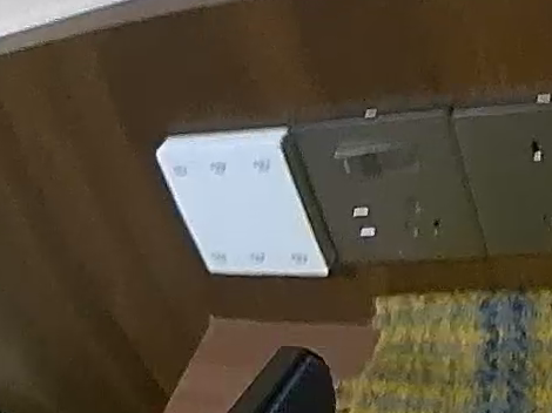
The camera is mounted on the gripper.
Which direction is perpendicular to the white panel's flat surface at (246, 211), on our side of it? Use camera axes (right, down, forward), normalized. [-0.42, 0.58, -0.70]
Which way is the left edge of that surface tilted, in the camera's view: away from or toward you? Away from me.
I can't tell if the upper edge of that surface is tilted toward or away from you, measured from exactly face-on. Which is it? Toward me.
